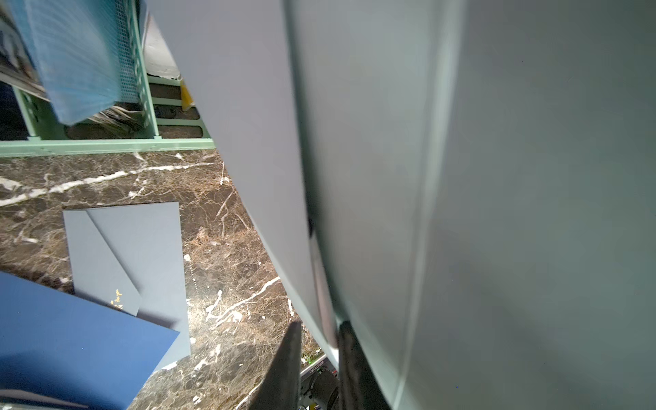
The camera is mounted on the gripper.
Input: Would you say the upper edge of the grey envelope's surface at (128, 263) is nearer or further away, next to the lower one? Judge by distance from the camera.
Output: nearer
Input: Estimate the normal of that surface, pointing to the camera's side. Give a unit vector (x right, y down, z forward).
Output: x=0.70, y=0.09, z=-0.71
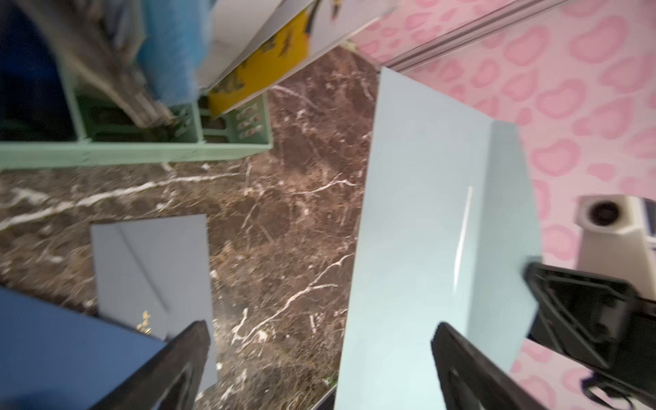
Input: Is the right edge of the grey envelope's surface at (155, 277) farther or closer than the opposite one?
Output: farther
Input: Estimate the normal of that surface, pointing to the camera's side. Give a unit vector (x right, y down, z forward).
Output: x=0.74, y=-0.01, z=-0.67
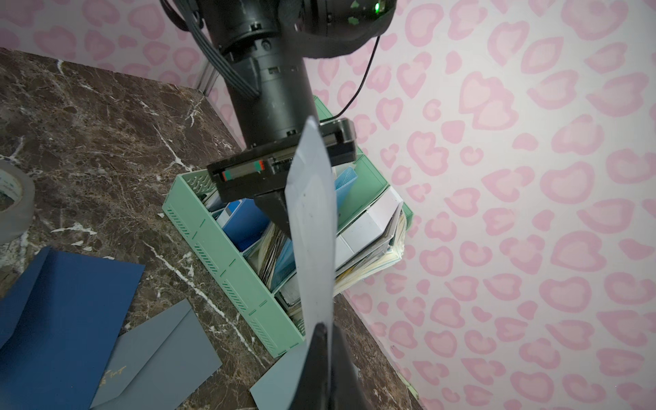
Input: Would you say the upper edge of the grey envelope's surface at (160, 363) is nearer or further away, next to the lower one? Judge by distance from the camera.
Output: further away
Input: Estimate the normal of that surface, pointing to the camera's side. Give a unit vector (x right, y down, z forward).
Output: x=0.66, y=-0.57, z=-0.49
